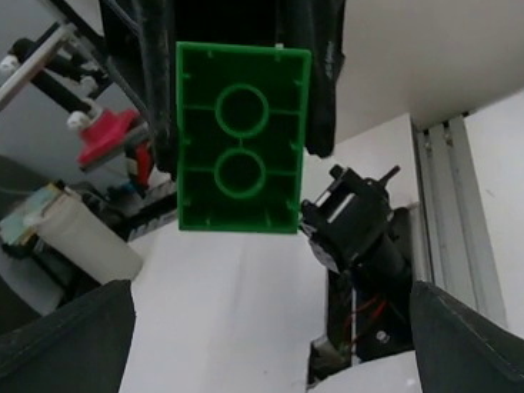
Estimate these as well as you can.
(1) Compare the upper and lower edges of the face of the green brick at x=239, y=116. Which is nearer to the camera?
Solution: Upper
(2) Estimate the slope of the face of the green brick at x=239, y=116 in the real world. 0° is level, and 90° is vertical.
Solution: 76°
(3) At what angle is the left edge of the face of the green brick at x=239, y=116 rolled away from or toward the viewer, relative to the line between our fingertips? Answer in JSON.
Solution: {"direction": "toward", "degrees": 3}
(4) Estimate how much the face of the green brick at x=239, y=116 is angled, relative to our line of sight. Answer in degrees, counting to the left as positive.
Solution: 3
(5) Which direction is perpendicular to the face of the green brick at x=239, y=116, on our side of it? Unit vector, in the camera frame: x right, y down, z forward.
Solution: x=-0.01, y=0.33, z=-0.94
